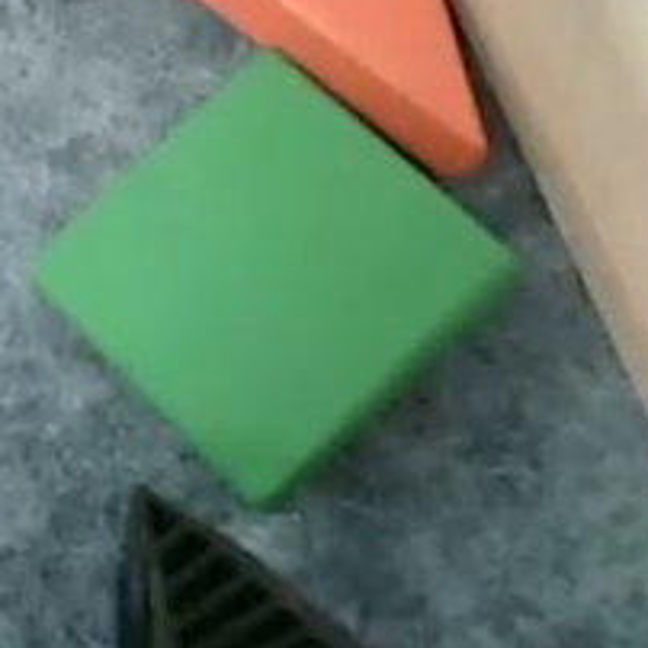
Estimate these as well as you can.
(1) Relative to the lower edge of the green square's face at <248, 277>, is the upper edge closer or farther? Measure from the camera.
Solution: farther
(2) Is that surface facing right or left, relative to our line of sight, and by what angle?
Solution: right by 4 deg
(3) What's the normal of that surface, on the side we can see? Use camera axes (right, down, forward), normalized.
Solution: x=0.12, y=-0.16, z=-0.98
